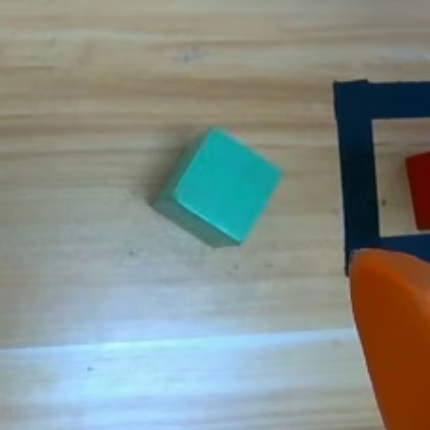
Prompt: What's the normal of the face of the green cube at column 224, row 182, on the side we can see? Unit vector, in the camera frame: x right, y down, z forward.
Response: x=0.29, y=-0.09, z=-0.95

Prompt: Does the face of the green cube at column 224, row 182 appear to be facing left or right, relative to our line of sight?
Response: Right

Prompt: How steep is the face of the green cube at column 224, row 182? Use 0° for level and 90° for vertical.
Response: 1 deg

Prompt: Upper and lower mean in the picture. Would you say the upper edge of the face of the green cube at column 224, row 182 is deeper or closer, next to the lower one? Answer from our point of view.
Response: Deeper

